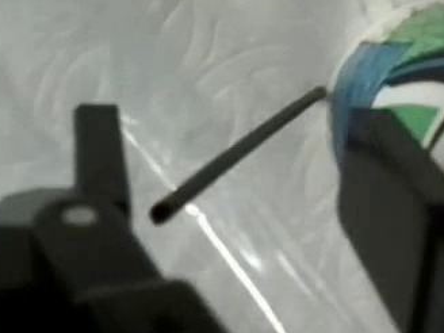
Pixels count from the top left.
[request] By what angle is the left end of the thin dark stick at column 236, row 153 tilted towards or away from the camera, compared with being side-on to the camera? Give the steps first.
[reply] Ends: left column 150, row 219; right column 323, row 86
Axis, right to left (right, down, forward): (-0.79, 0.61, -0.03)
Result: Towards by 3°.
